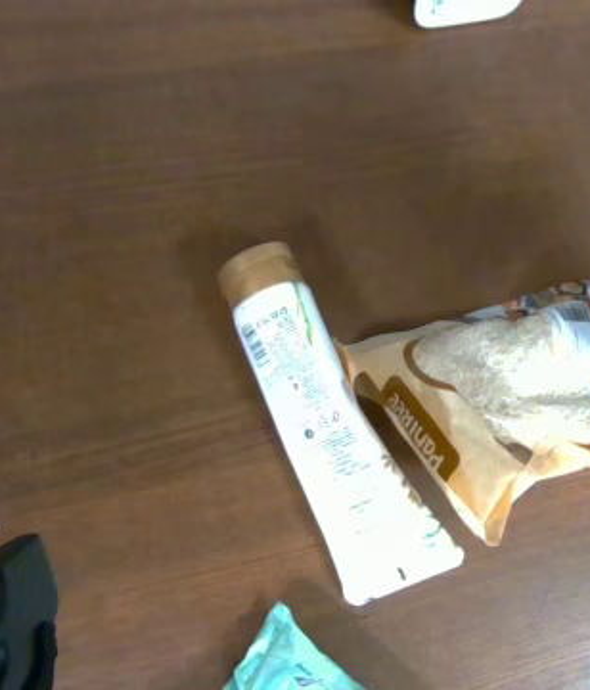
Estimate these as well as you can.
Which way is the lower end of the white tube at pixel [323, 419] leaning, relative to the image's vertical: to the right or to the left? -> Right
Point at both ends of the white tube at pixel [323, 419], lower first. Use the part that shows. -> [402, 594] and [247, 251]
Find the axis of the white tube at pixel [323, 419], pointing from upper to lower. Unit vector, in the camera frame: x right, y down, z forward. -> (0.40, 0.90, -0.19)
